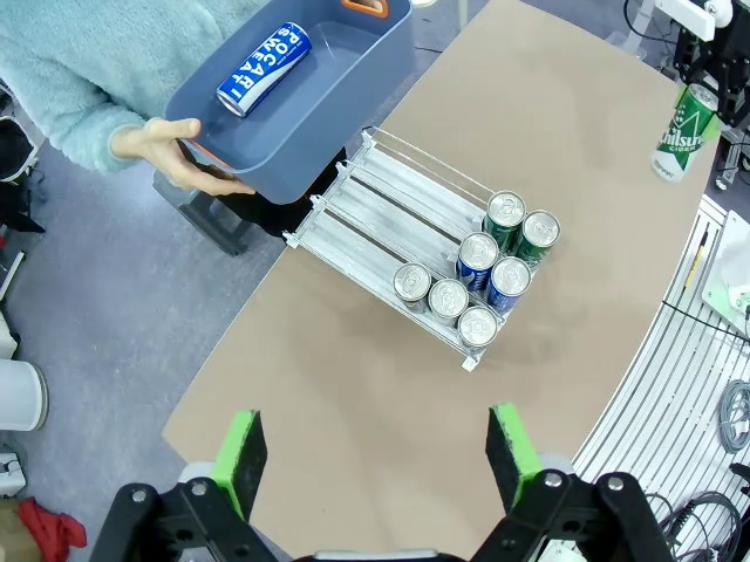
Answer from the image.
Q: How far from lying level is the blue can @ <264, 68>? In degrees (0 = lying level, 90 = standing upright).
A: 0°
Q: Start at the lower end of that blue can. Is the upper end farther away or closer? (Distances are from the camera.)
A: farther away
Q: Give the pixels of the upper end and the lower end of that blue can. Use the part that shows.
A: <302, 29> and <227, 108>
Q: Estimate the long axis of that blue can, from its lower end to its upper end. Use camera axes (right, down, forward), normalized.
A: x=0.59, y=-0.81, z=0.09
